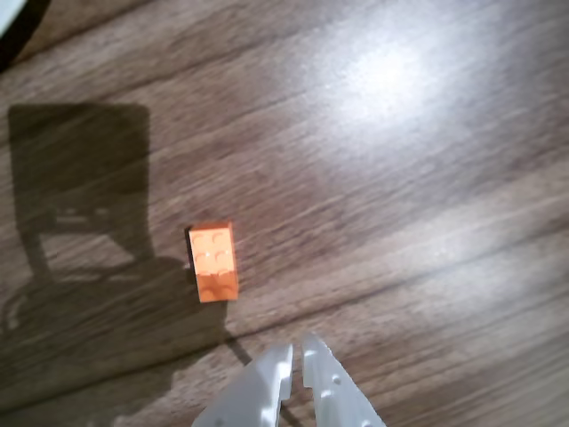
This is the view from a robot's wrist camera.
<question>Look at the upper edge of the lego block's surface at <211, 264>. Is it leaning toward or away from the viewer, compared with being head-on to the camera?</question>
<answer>toward the viewer</answer>
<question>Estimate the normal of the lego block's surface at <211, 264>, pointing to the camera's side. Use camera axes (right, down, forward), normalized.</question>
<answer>(0.17, 0.22, -0.96)</answer>
